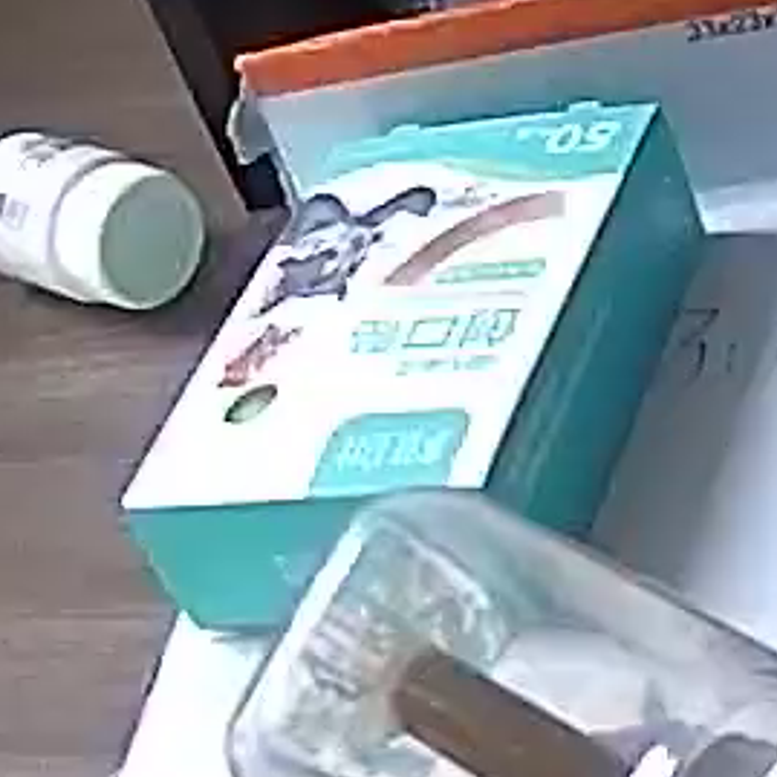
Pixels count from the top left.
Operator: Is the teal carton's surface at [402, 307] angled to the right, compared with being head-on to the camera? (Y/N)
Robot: N
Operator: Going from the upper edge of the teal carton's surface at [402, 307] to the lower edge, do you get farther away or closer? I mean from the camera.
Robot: Closer
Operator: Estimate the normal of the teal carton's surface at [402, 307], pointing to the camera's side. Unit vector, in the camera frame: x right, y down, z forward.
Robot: x=-0.39, y=-0.73, z=-0.56
